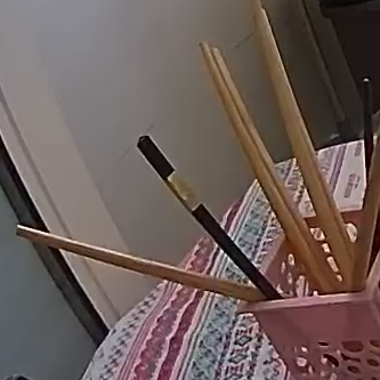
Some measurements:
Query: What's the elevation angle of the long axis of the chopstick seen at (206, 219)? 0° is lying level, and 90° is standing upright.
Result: 74 deg
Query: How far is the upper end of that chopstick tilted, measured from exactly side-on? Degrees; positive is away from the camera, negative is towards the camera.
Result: -13
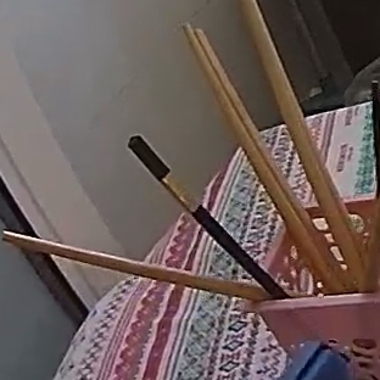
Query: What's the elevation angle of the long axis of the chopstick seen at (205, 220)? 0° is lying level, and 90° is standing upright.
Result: 72 deg
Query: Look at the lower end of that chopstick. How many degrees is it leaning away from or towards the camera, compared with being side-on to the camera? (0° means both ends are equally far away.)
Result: 16 deg away
